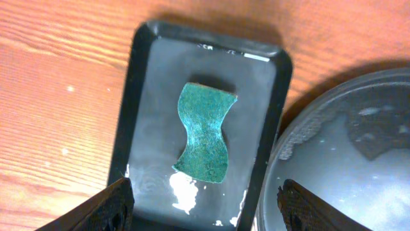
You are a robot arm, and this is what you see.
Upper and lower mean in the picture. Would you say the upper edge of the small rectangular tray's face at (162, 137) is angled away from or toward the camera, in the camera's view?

toward the camera

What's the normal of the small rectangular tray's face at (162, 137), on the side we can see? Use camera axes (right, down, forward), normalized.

x=-0.05, y=0.09, z=-0.99

